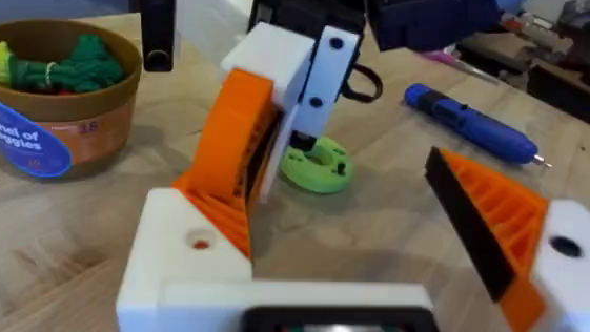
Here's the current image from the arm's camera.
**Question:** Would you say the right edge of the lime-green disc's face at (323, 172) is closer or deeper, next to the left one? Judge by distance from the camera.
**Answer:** deeper

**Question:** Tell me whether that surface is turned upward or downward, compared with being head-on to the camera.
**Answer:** upward

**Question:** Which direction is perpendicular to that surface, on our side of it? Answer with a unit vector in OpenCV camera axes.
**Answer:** [0.31, -0.72, -0.62]

